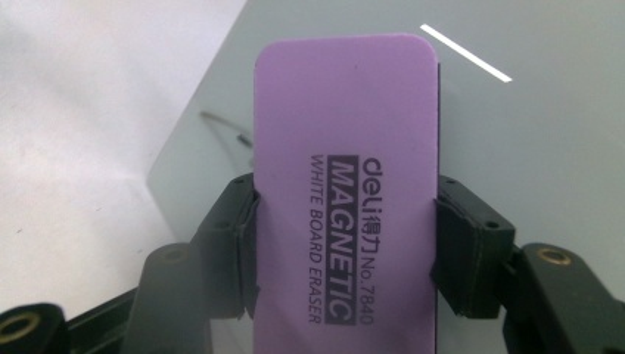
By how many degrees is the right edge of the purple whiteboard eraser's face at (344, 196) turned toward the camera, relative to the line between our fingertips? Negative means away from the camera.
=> 7
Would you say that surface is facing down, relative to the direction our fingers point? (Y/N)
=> N
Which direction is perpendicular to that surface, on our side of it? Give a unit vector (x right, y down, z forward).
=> [-0.11, -0.02, -0.99]
